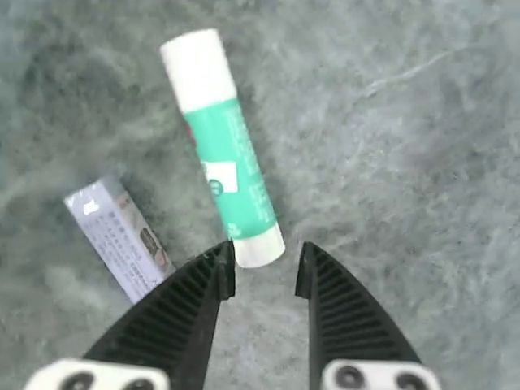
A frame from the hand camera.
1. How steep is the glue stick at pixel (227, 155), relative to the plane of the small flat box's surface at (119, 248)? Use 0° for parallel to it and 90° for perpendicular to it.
4°.
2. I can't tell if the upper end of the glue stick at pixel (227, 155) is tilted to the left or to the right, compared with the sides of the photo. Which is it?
To the left.
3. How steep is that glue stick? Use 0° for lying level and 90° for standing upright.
3°.
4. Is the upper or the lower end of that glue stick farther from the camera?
The lower end.
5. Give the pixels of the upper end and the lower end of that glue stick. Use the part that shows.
(185, 33) and (265, 265)
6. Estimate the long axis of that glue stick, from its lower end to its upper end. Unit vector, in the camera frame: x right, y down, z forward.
x=-0.30, y=-0.91, z=-0.30
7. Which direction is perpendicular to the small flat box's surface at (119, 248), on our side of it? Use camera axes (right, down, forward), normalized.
x=0.04, y=0.23, z=-0.97
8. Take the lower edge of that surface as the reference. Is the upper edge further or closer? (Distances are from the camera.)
Closer.
